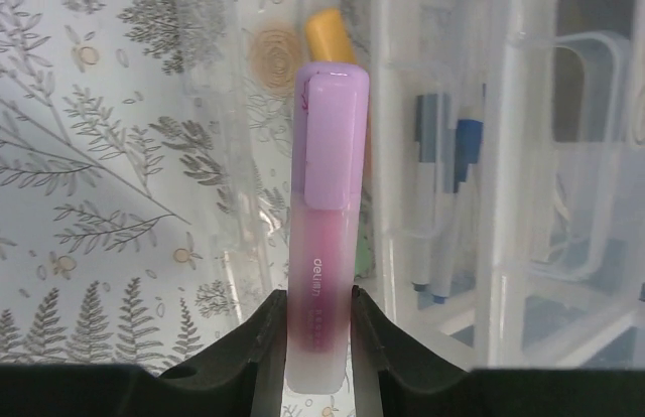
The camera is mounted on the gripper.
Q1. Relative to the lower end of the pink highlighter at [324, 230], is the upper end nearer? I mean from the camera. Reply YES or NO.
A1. YES

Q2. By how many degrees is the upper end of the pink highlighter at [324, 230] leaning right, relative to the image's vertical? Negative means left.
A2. 3

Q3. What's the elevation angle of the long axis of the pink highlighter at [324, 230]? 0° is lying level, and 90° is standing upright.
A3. 1°

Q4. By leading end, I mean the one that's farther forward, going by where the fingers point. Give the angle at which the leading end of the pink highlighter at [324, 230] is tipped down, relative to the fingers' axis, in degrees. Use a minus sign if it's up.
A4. -53

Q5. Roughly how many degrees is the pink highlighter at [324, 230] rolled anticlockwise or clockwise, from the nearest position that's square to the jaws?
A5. Clockwise by 4°

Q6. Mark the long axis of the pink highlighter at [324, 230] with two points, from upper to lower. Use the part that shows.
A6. [334, 63] and [314, 393]

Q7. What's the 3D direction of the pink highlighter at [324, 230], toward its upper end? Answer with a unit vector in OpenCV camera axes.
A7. x=0.06, y=-0.99, z=-0.14

